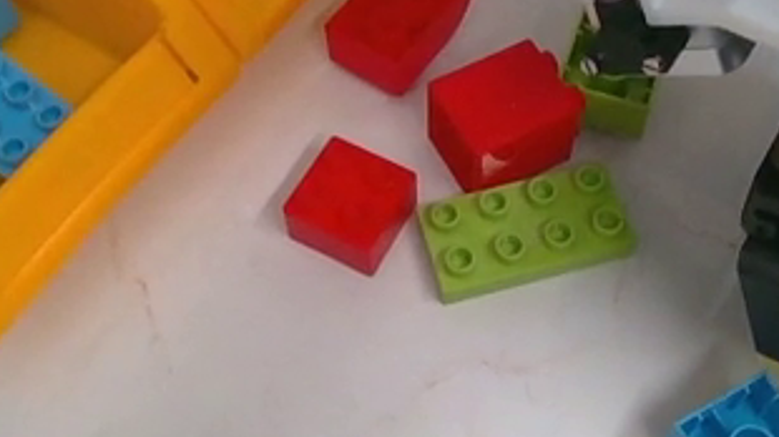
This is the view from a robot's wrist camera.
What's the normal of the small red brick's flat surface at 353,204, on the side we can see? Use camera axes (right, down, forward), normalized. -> x=-0.02, y=-0.46, z=-0.89
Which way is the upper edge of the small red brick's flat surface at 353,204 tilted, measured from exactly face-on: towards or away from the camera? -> Away from the camera
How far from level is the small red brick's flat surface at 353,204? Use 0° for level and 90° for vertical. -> 1°
